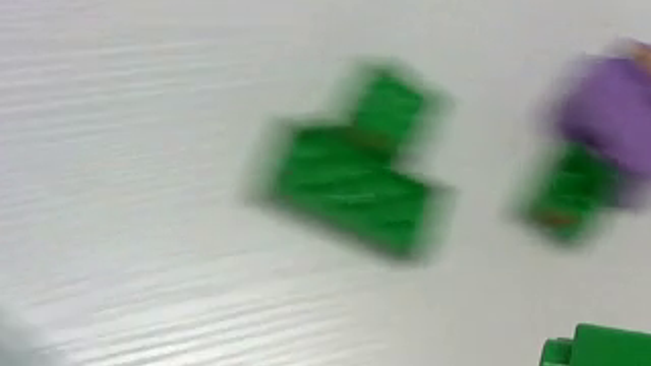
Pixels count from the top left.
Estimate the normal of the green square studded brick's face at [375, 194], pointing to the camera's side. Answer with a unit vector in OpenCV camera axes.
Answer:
[0.23, -0.36, -0.91]
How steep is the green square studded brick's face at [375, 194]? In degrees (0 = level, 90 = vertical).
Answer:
5 deg
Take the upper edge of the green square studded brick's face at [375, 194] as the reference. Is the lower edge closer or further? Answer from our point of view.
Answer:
closer
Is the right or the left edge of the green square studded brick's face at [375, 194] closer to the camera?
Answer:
the left edge
